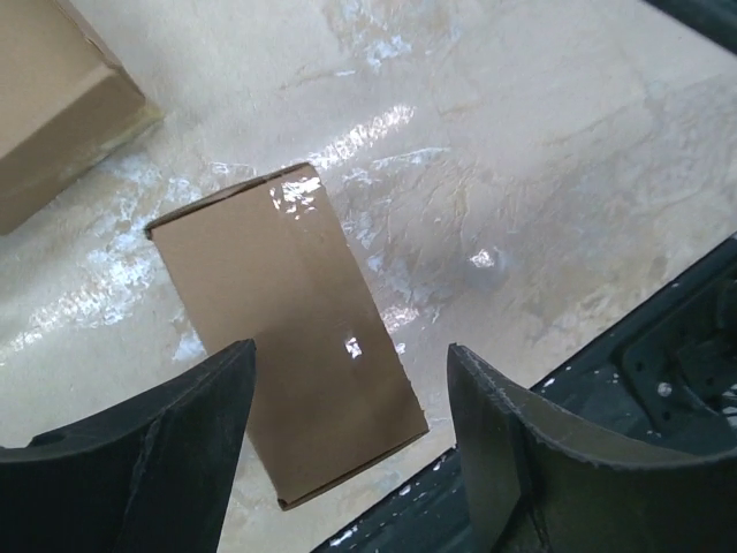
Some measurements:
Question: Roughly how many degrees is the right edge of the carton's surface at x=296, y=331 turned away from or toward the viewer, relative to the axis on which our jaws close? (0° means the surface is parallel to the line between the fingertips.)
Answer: away from the viewer by 10°

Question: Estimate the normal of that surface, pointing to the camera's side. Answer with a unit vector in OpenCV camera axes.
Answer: [0.17, 0.01, -0.98]

